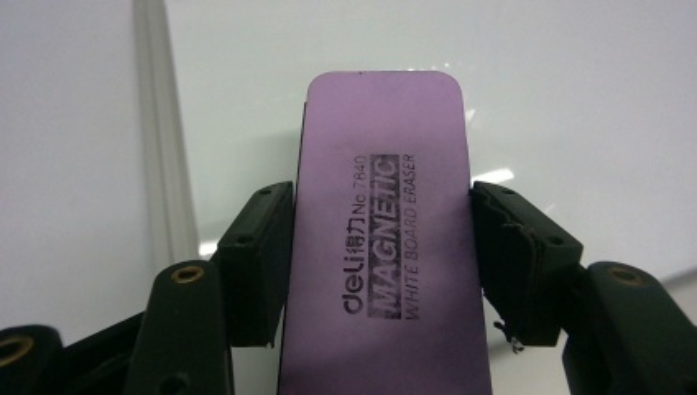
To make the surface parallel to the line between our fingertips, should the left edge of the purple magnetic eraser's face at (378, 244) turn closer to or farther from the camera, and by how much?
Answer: Turn it closer to the camera by 3 degrees
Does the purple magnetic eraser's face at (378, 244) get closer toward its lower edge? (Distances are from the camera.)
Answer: Yes
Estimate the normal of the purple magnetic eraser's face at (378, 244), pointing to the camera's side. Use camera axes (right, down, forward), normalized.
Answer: [-0.05, -0.38, -0.92]
